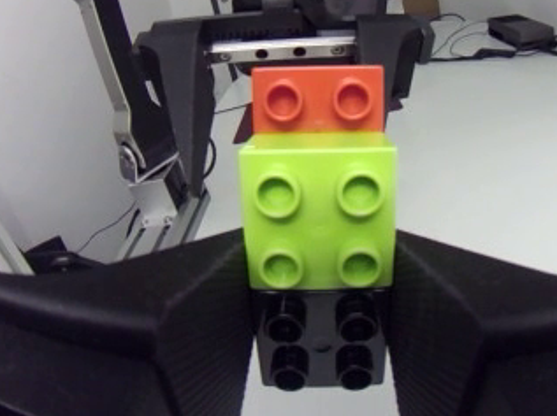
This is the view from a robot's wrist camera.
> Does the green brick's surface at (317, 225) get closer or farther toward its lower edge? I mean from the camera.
farther
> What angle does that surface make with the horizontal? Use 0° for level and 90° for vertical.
78 degrees
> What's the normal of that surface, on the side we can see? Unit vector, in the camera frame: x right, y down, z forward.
[-0.08, 0.37, -0.92]
